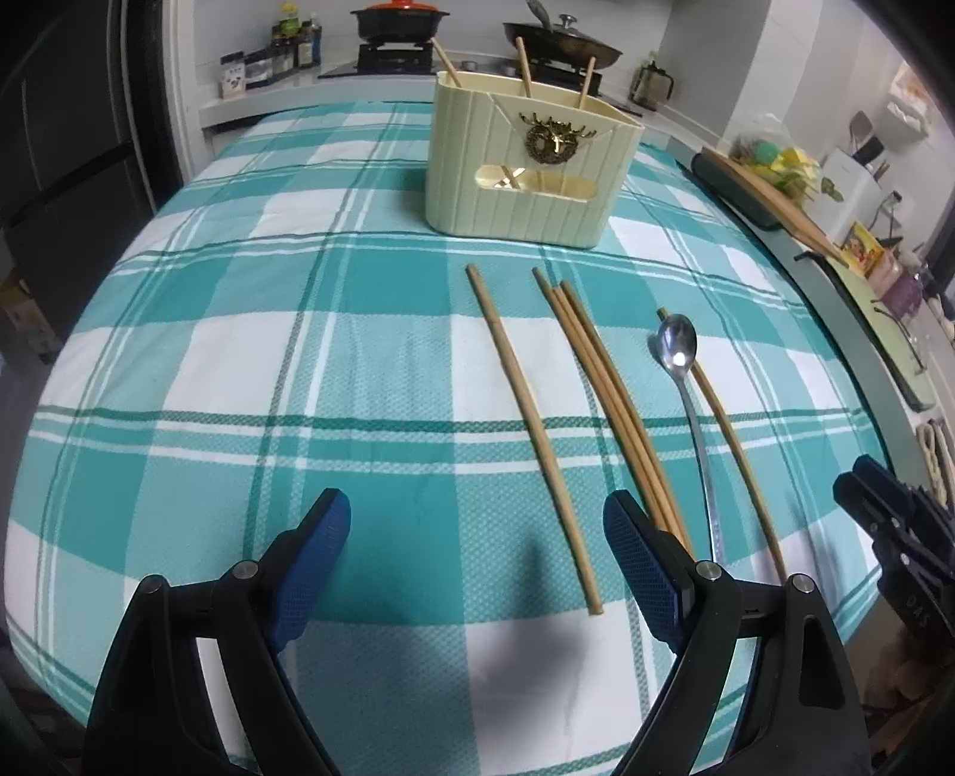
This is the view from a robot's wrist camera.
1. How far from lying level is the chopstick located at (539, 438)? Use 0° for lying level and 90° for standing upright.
1°
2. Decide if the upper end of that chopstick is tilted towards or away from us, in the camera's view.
away from us
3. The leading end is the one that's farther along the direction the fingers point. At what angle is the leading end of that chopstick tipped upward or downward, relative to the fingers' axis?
43° upward
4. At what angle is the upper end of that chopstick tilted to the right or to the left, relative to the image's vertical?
20° to the left
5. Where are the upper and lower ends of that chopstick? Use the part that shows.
(469, 263) and (600, 613)
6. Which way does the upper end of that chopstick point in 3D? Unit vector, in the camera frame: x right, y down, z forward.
x=-0.26, y=-0.81, z=0.52
